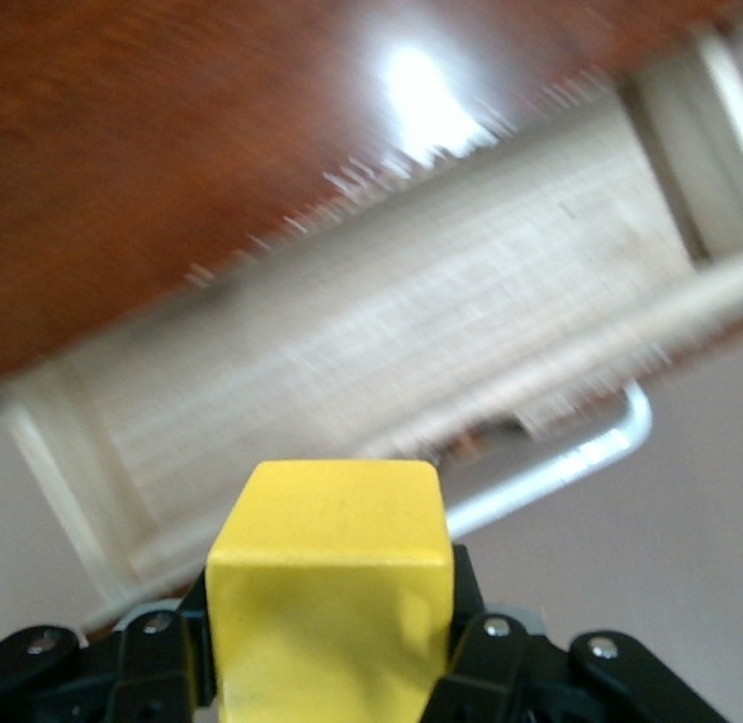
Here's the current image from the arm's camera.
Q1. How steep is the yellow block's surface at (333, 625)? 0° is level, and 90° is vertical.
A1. 6°

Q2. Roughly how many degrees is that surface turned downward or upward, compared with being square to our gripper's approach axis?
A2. 2° downward

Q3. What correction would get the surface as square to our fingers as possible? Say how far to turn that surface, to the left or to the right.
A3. turn it 1° to the right

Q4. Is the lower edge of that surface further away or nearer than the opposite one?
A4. further away

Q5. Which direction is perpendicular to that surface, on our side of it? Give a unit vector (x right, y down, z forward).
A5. (-0.03, 0.15, -0.99)

